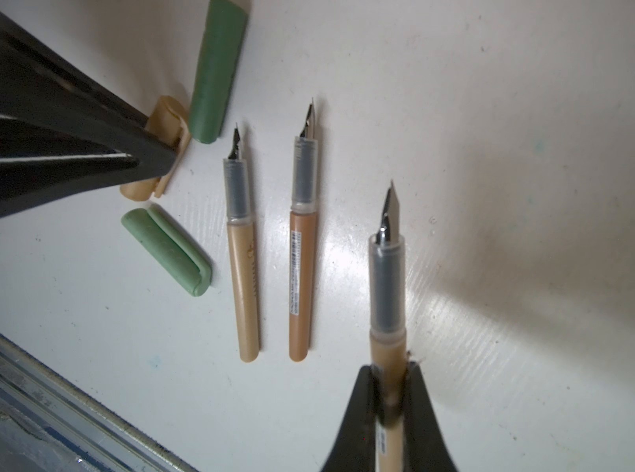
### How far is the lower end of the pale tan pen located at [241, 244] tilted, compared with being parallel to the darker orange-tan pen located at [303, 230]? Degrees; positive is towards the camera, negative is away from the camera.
-1

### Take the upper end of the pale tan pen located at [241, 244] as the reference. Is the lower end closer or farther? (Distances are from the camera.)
Farther

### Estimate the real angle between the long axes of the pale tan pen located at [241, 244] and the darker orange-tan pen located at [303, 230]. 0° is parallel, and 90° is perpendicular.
3°

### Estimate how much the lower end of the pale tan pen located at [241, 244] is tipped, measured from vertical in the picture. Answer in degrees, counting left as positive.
-5

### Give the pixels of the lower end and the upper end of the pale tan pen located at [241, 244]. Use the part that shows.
[251, 361] and [231, 128]

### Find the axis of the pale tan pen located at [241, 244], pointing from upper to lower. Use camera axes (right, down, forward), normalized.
[0.00, 0.95, 0.33]

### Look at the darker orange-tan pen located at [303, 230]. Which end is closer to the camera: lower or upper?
The upper end

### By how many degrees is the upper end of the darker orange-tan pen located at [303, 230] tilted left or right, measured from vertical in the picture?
Right by 2°

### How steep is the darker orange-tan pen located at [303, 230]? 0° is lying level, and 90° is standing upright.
2°

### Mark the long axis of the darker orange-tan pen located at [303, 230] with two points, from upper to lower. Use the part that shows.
[307, 101] and [299, 361]

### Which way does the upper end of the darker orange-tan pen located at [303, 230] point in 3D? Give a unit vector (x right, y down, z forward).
[0.04, -0.95, -0.31]

